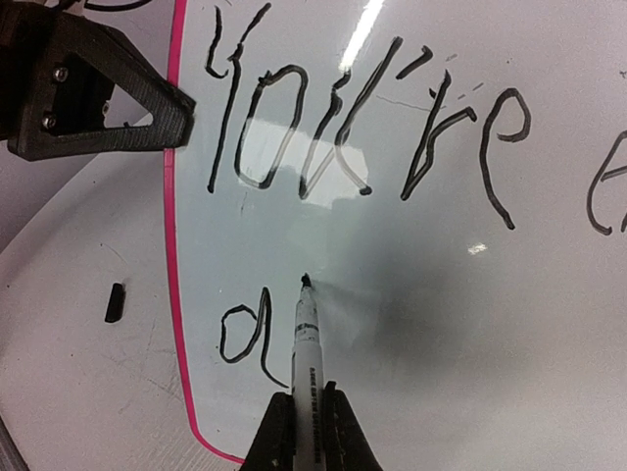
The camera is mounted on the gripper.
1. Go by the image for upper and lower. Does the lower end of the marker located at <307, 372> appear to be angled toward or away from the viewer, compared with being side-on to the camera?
Toward
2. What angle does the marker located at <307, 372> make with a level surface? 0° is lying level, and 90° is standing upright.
27 degrees
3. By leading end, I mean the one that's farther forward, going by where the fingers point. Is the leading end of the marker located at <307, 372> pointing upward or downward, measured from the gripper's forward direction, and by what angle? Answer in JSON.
{"direction": "up", "degrees": 1}
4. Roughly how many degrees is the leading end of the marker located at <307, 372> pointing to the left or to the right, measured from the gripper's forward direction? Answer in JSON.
{"direction": "none", "degrees": 0}
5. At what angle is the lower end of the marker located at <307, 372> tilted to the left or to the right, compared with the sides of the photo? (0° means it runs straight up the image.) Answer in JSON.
{"direction": "right", "degrees": 1}
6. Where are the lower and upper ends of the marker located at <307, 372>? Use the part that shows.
<308, 470> and <305, 274>
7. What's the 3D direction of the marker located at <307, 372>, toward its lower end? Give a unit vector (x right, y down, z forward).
(0.03, 0.46, -0.89)
